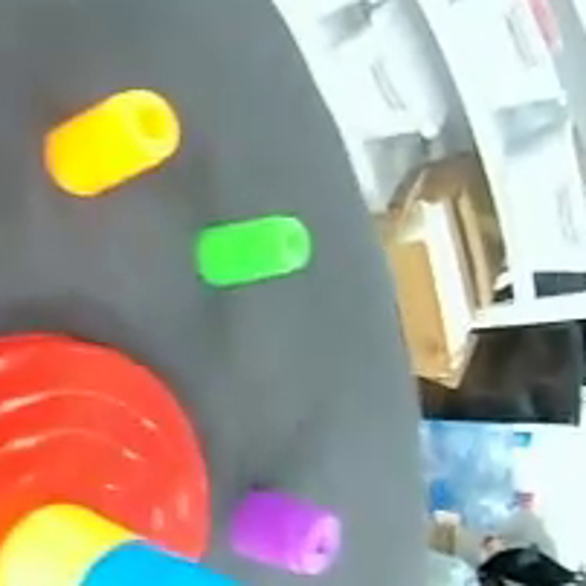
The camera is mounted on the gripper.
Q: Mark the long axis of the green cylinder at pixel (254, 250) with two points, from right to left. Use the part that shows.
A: (310, 239) and (197, 260)
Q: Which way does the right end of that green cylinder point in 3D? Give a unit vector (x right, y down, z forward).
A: [0.91, -0.10, -0.41]
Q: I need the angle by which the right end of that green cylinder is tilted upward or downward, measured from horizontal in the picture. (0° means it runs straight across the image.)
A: 10 degrees up
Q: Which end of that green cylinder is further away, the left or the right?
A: left
